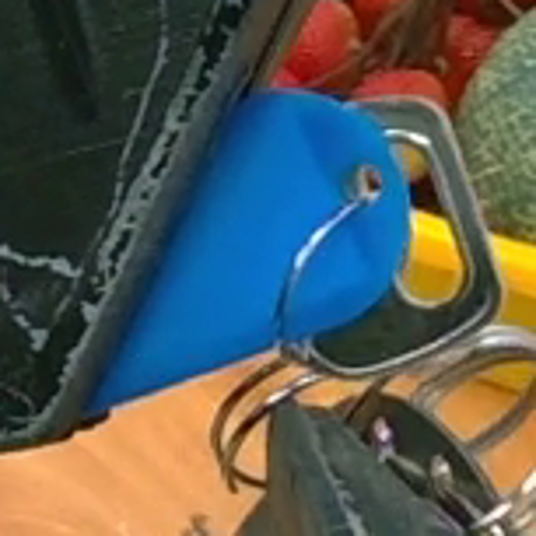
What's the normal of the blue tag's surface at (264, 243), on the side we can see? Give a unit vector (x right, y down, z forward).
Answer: (-0.16, 0.18, -0.97)
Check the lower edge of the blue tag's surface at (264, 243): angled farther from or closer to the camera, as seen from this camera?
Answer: farther
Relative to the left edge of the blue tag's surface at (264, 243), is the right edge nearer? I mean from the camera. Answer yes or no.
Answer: yes
